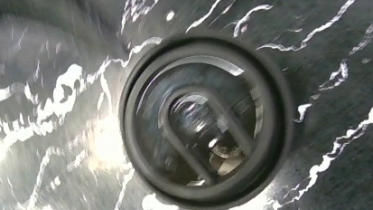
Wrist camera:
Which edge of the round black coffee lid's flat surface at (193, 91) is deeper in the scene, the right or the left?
the left edge

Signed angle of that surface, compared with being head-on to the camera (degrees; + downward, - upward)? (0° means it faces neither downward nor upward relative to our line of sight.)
-6

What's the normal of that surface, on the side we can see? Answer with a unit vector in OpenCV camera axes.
[-0.24, -0.07, -0.97]

